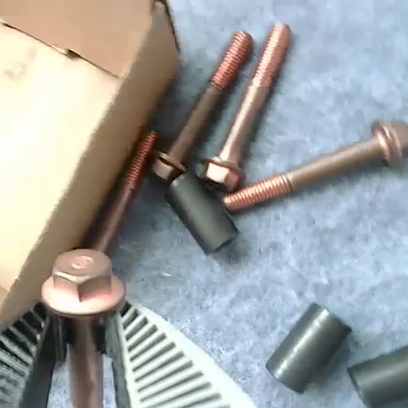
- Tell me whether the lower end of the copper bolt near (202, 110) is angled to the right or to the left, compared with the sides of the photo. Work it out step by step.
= Ends: lower (160, 177); upper (250, 34)
Result: To the left.
